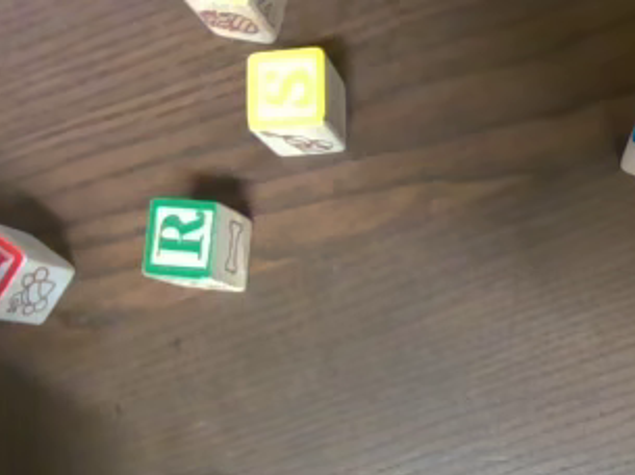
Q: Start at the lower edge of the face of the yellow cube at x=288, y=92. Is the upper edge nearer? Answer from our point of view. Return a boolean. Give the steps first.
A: Normal (right, down, forward): [-0.33, -0.20, -0.92]
Result: False
